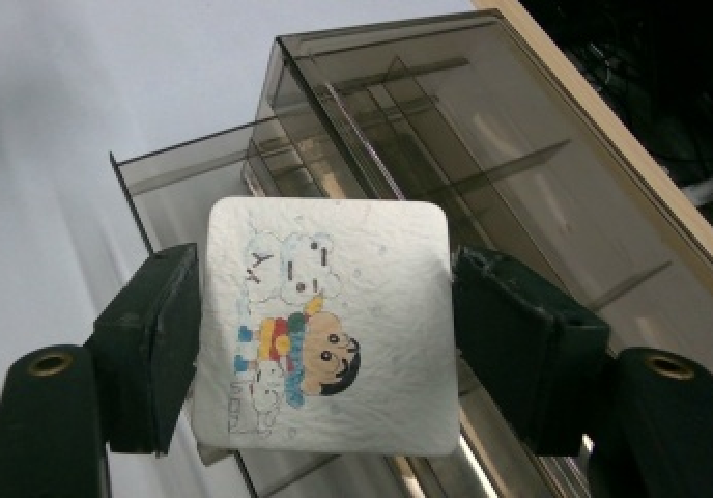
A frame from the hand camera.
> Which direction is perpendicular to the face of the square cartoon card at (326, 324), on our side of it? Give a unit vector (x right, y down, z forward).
x=0.11, y=-0.28, z=-0.95
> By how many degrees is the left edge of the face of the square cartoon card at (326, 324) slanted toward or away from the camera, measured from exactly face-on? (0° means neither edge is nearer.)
3 deg toward the camera
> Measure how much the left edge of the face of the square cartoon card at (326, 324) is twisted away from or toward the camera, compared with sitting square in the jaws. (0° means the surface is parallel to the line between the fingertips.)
3 deg away from the camera
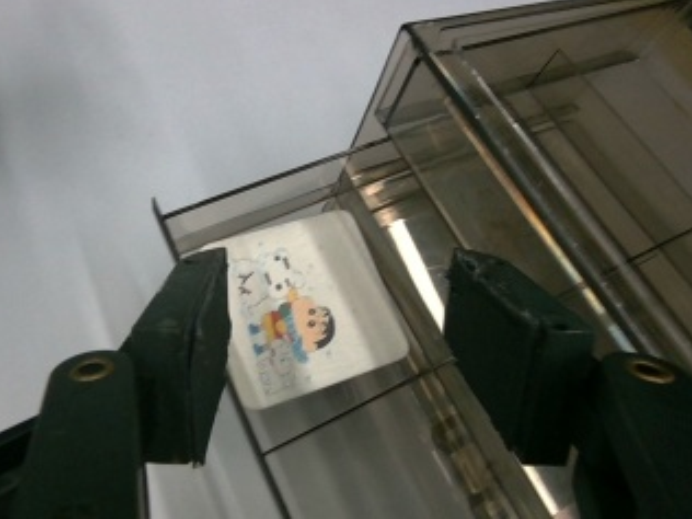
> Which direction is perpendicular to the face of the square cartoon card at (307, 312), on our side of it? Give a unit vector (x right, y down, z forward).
x=0.18, y=-0.39, z=-0.90
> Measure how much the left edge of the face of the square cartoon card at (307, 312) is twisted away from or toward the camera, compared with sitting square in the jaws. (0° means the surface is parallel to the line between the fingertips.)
5 deg toward the camera
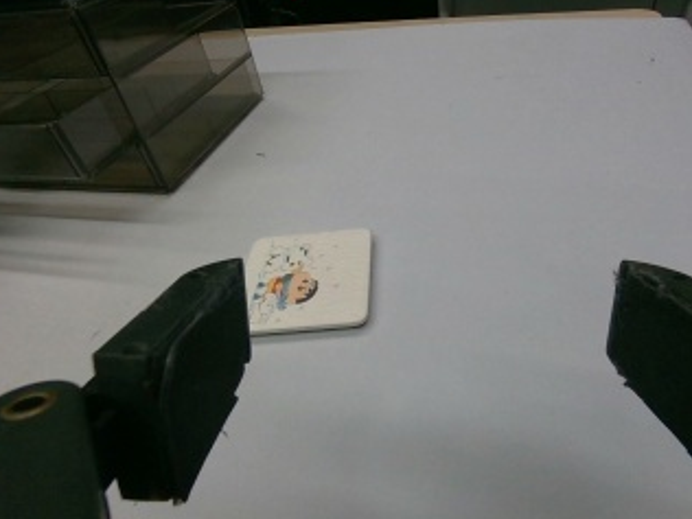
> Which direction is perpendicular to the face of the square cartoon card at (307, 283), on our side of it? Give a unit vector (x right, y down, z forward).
x=-0.18, y=-0.72, z=-0.67
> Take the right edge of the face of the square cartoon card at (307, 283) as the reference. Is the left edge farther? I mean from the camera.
yes
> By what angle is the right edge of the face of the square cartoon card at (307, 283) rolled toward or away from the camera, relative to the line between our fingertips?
8 deg toward the camera
